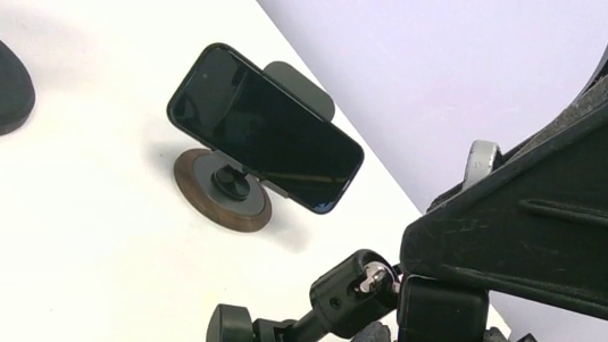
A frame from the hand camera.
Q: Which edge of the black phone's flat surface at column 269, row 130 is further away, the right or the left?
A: The right edge
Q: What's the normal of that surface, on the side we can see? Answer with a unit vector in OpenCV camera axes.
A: [0.25, 0.09, -0.96]
